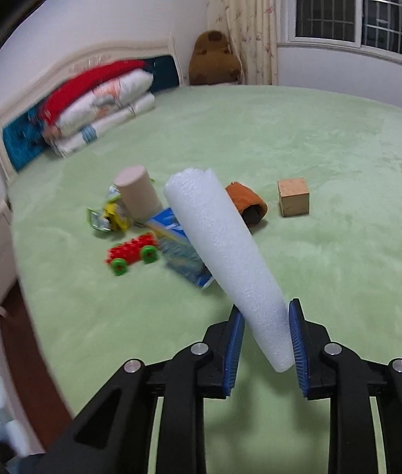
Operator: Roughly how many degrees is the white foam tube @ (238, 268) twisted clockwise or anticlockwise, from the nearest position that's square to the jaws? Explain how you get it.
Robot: Ends: upper (185, 168); lower (295, 364)
Axis, lower to upper (right, down, forward): (-0.47, -0.88, 0.11)
Fingers: (0.28, -0.19, 0.94)
Result: 29° anticlockwise
